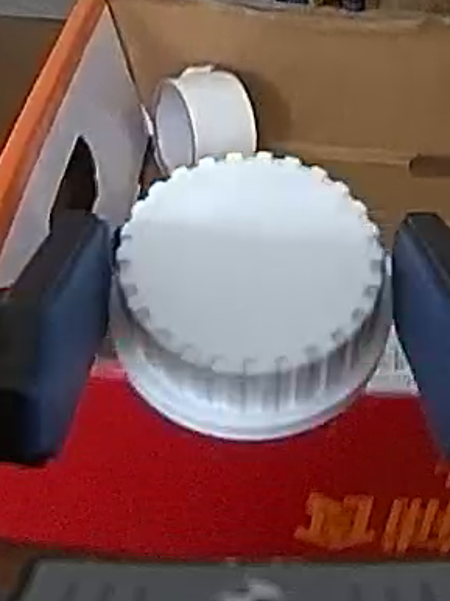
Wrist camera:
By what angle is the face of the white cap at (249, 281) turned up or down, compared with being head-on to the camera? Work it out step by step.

Normal (right, down, forward): (0.00, -0.60, -0.80)
Result: 38° up

